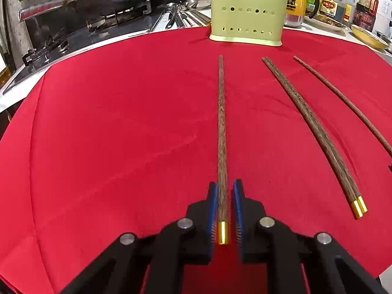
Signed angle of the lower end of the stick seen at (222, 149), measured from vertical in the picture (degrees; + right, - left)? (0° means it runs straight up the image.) 1
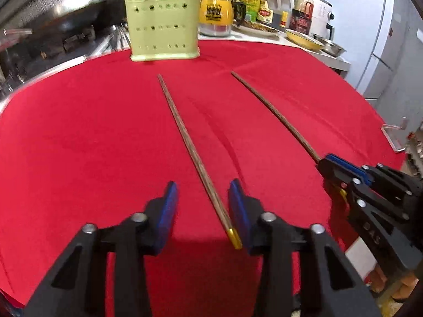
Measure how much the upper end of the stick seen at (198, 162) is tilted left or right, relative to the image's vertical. 25 deg left
